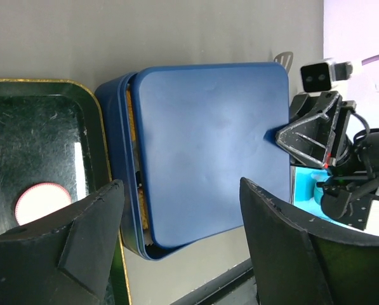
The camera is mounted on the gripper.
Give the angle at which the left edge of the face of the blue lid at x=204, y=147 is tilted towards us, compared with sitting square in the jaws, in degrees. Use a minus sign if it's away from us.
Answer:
27
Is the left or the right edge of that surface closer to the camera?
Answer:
left
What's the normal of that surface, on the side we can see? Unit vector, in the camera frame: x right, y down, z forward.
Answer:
(0.47, 0.11, -0.88)
